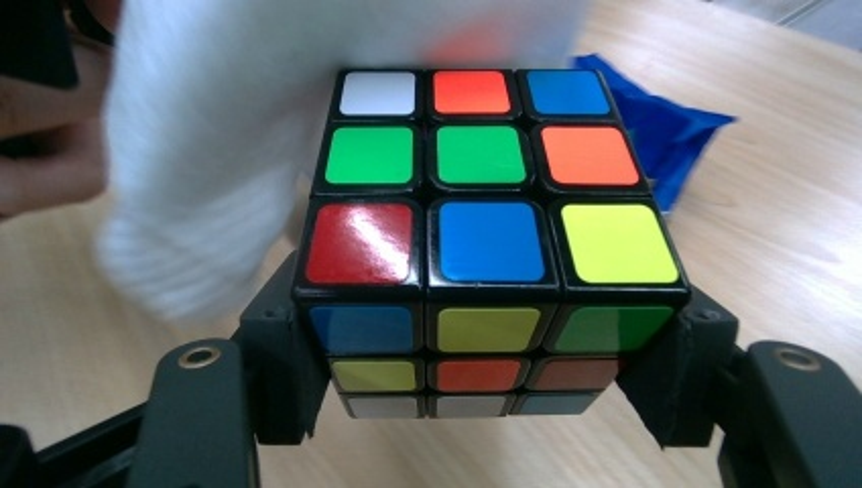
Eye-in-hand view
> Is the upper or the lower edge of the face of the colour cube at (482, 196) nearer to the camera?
lower
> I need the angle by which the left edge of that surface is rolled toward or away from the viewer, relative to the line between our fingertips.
toward by 1°
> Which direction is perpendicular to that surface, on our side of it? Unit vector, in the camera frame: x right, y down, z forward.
[0.02, -0.53, -0.85]
